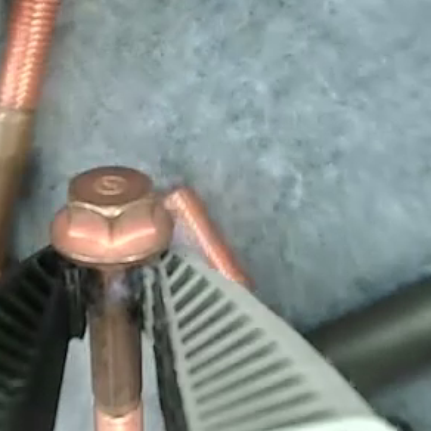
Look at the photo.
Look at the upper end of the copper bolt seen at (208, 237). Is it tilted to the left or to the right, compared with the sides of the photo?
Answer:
left
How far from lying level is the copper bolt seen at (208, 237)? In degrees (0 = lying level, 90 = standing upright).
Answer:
2 degrees
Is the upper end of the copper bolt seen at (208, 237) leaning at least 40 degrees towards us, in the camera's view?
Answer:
no
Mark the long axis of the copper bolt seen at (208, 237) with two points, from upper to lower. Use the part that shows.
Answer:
(174, 189) and (243, 288)
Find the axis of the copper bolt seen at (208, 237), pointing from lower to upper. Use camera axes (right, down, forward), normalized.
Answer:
(-0.53, -0.78, -0.34)
